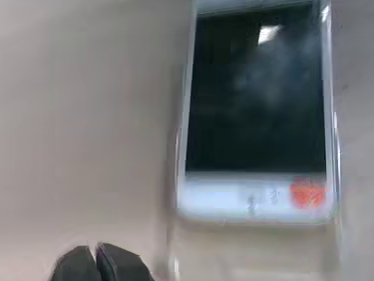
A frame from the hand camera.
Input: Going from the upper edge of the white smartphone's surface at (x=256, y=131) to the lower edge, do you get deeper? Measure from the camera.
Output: no
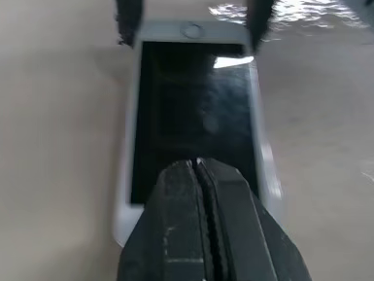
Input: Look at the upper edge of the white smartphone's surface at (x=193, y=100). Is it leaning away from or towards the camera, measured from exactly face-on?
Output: away from the camera
